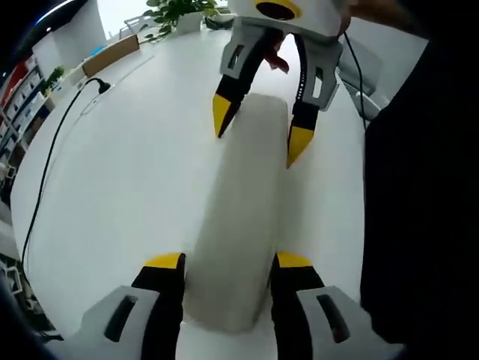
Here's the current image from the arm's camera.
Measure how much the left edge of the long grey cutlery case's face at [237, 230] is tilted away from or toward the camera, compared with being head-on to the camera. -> 0°
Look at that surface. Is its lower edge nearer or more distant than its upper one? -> nearer
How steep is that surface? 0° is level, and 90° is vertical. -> 3°
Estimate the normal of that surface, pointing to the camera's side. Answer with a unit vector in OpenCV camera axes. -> (0.00, -0.47, -0.88)
